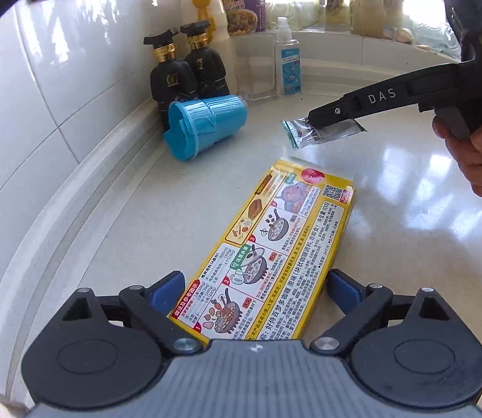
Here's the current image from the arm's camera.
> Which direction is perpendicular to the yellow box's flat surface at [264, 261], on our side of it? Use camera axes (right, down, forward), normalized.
(-0.15, -0.61, -0.78)
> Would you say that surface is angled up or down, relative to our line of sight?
up
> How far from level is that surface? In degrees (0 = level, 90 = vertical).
5°
